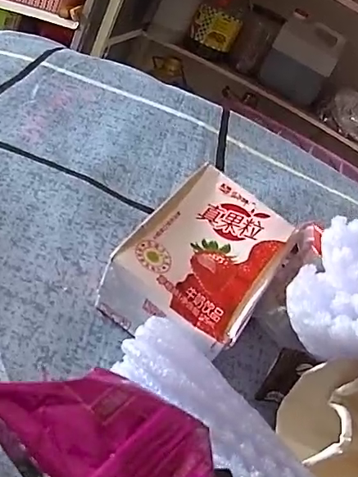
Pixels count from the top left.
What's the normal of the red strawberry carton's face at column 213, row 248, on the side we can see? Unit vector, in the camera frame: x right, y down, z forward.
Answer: x=0.30, y=-0.51, z=-0.80
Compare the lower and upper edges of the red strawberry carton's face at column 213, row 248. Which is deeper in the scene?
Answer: the upper edge
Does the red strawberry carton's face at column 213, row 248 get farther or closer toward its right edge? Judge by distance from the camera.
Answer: farther
